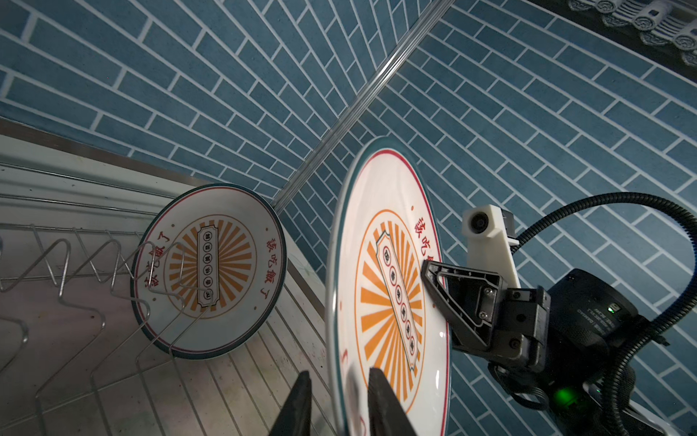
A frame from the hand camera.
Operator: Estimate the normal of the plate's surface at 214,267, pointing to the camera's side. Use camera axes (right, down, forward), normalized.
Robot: [-0.07, -0.33, -0.94]
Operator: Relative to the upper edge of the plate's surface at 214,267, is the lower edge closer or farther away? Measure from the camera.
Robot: Closer.
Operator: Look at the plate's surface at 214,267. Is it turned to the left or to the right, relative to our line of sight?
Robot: Left.
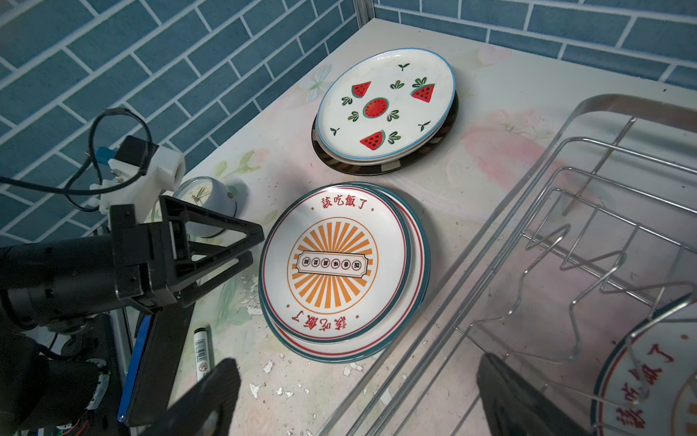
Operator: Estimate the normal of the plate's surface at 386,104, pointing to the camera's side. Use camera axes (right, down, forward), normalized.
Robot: [-0.34, -0.45, -0.82]
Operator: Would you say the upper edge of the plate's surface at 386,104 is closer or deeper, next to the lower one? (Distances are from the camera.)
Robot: Deeper.
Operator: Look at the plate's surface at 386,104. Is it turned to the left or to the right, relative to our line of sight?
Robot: Left.
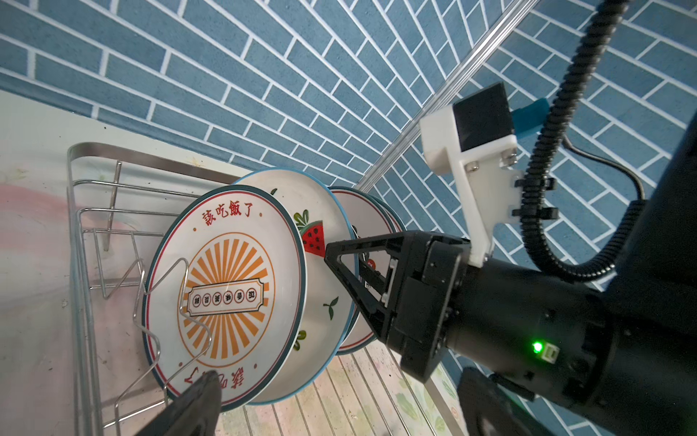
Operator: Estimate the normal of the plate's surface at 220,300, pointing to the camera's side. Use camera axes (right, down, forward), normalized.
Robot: [-0.32, -0.32, -0.89]
